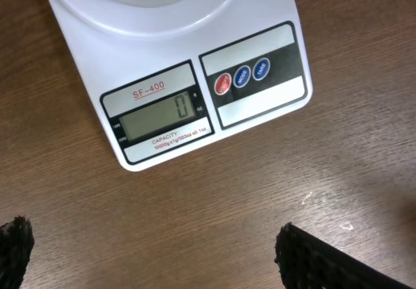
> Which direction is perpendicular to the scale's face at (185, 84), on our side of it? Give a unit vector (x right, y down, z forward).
[0.25, 0.24, -0.94]
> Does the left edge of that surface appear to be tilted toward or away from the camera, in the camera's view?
Toward
